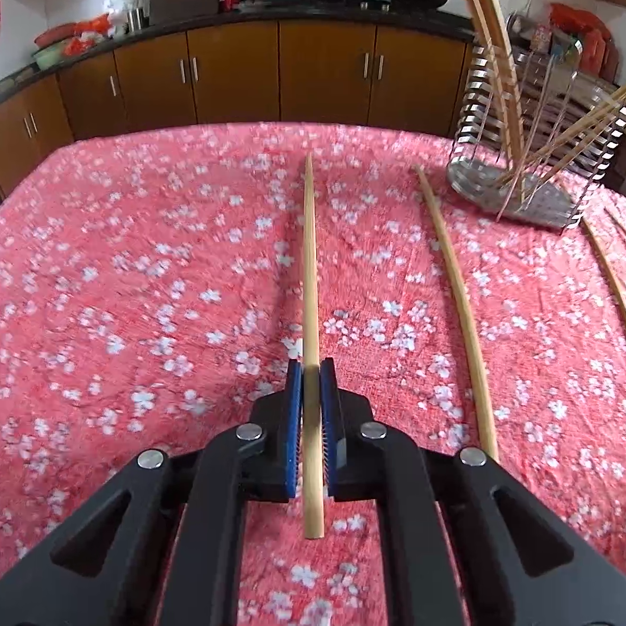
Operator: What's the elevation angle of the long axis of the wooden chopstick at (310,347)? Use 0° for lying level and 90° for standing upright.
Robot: 2 degrees
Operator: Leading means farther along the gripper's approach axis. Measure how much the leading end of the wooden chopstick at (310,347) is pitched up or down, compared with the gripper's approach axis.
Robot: up by 33 degrees
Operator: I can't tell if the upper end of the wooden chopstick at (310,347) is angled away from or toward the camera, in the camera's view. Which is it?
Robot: away
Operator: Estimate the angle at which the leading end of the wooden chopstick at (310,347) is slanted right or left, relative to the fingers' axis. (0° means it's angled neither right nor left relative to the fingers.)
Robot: left by 1 degree
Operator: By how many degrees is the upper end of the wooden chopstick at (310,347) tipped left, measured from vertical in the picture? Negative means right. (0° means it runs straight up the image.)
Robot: 1
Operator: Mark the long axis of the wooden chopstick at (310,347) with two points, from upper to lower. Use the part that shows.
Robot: (308,153) and (313,539)
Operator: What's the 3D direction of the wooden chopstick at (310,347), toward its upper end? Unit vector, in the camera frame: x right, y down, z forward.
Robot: x=-0.01, y=-0.80, z=0.60
